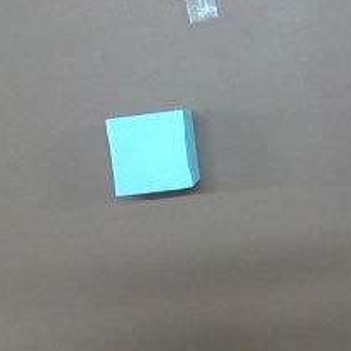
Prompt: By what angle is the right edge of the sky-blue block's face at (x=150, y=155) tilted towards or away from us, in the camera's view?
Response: towards us by 11°

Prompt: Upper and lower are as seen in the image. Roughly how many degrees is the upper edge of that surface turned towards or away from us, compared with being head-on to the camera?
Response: towards us by 2°

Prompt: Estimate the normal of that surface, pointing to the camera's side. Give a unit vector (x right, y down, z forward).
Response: (-0.15, 0.07, -0.99)

